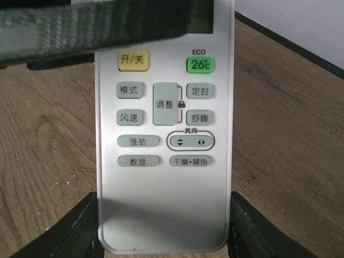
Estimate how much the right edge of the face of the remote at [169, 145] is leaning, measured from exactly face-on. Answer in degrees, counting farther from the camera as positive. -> 3
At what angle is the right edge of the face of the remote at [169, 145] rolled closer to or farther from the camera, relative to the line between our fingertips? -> 4° farther.
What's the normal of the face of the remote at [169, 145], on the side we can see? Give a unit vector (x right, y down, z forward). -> [0.05, 0.07, -1.00]
